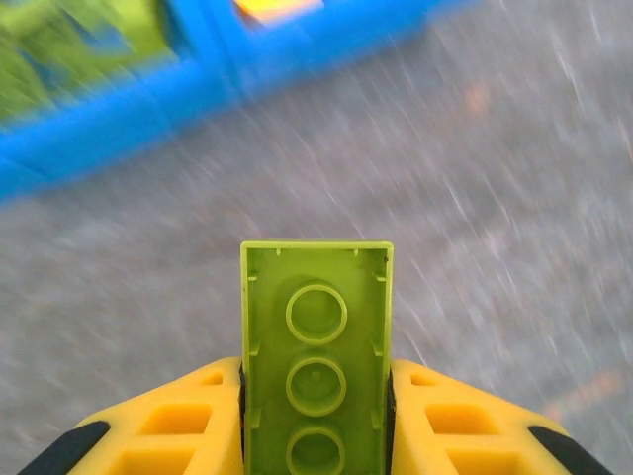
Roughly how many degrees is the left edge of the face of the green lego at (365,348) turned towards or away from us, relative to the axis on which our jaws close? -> Towards by 1 degree.
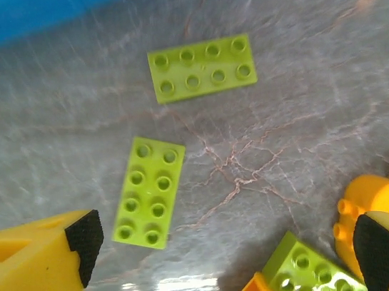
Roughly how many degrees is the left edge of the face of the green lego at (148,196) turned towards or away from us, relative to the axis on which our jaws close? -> Towards by 6 degrees.
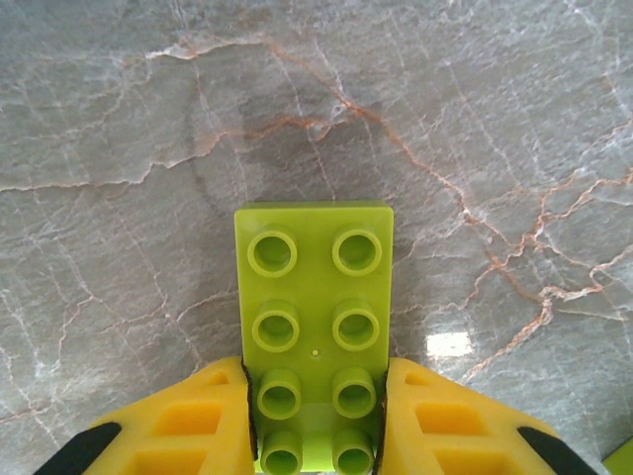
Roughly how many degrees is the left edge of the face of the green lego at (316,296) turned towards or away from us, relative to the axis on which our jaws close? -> Towards by 1 degree.
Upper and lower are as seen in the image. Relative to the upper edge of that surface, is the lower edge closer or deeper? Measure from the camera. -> Deeper.
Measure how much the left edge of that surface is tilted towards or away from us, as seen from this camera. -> Towards by 1 degree.
